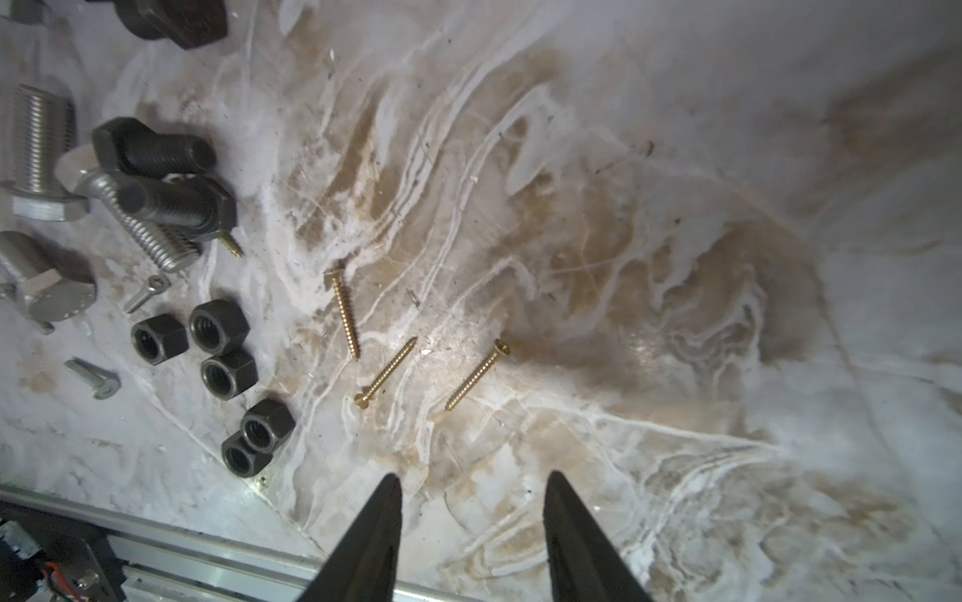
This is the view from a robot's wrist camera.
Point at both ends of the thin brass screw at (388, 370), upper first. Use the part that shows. (416, 337) and (358, 405)
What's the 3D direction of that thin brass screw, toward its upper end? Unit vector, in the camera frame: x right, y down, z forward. x=0.66, y=-0.67, z=-0.35
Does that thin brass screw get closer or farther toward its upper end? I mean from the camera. Closer.
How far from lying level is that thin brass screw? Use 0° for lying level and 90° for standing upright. 2°.
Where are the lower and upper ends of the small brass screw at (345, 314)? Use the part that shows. (357, 359) and (333, 267)
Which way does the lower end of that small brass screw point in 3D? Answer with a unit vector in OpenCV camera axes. x=0.17, y=0.96, z=0.24
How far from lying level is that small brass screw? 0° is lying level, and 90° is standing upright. 1°.
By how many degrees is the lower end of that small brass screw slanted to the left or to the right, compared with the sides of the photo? 14° to the right.
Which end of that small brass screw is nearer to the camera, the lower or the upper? The upper end.
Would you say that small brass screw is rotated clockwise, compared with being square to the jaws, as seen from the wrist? No.
